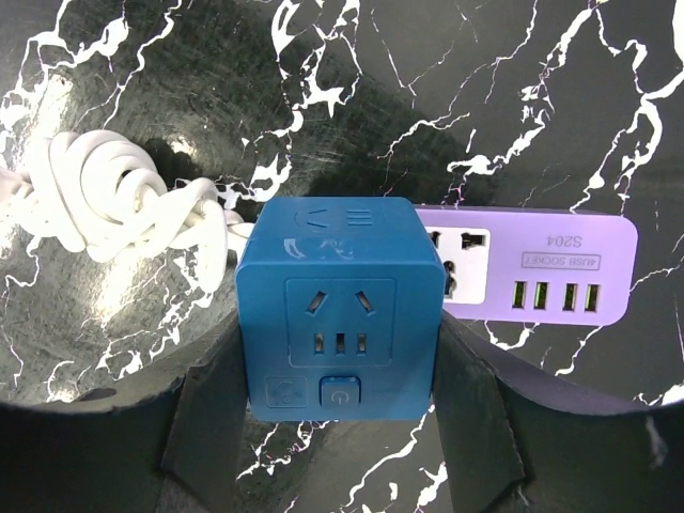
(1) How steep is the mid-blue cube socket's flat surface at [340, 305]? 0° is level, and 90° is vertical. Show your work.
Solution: Normal (right, down, forward): (0.00, 0.34, -0.94)
Up: (-0.10, 0.18, -0.98)
Result: 11 deg.
